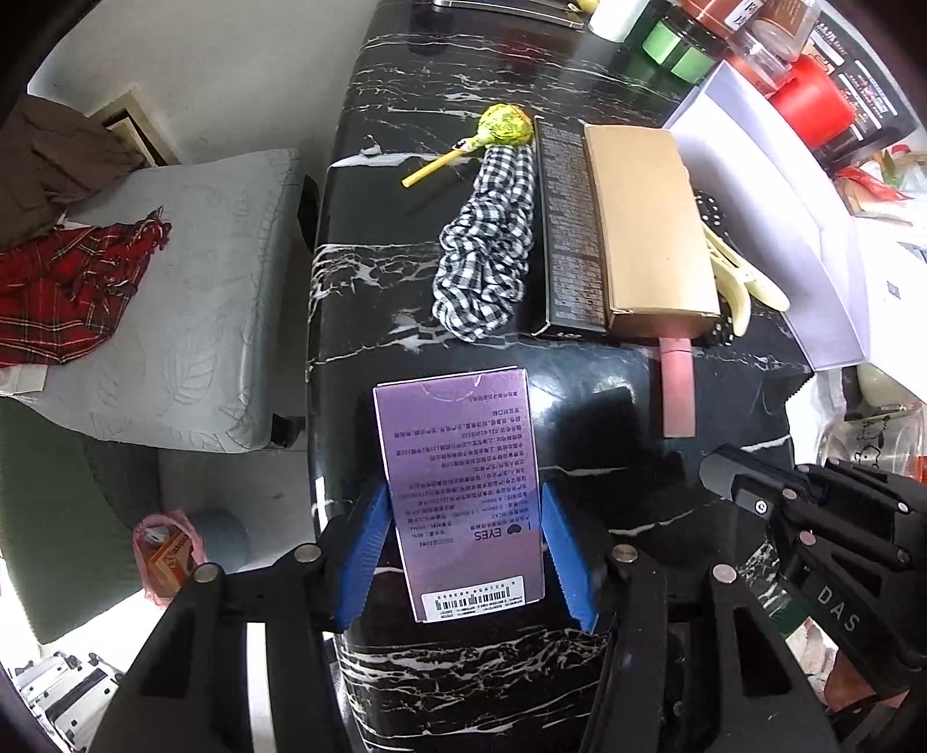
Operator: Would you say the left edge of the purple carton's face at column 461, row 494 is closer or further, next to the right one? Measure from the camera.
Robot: closer
